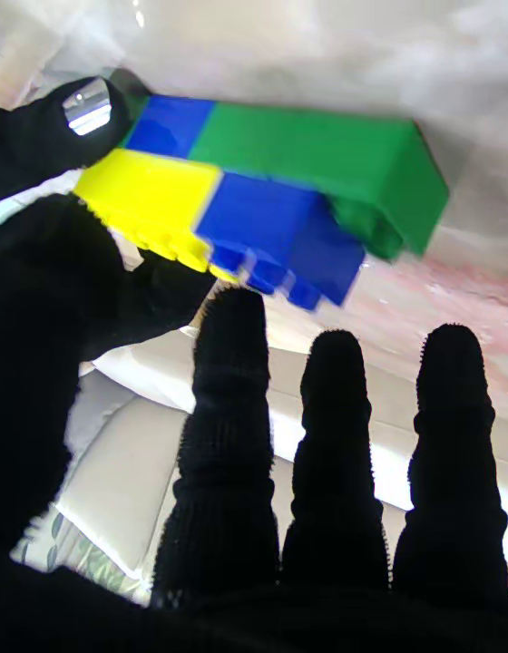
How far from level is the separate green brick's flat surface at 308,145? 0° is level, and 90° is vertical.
86 deg

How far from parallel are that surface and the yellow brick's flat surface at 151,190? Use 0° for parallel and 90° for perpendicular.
5 deg

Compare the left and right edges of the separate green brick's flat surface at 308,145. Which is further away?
the left edge

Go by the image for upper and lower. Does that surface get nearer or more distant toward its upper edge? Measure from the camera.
more distant

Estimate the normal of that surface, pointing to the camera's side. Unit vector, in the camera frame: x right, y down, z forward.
(-0.52, -0.41, -0.75)

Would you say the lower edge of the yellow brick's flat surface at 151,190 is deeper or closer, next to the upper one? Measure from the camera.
closer

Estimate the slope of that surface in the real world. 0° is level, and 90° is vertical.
89 deg

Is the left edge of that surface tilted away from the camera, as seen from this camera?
yes

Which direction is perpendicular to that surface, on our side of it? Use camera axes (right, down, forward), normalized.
(-0.58, -0.34, -0.74)

